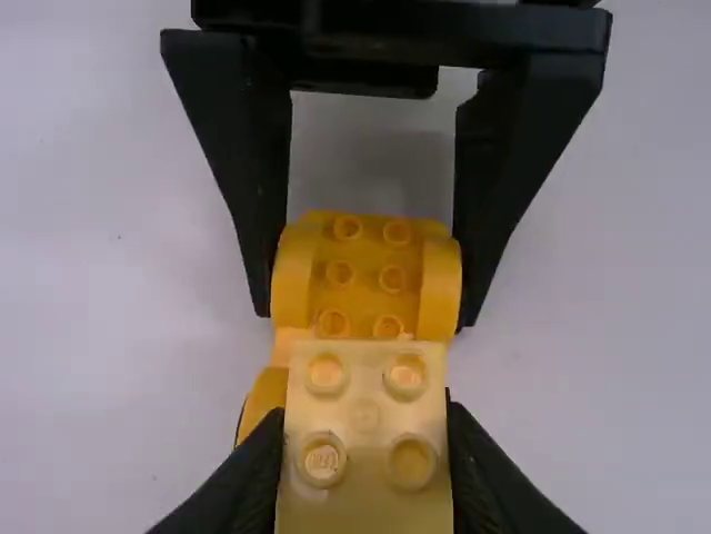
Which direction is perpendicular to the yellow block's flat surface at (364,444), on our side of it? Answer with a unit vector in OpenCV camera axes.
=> x=-0.01, y=-0.37, z=-0.93
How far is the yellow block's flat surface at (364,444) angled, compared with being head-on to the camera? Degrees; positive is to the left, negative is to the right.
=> -1
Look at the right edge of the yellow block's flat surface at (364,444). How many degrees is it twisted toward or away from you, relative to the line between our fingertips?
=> 1° away
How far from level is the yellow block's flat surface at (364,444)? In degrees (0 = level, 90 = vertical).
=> 3°
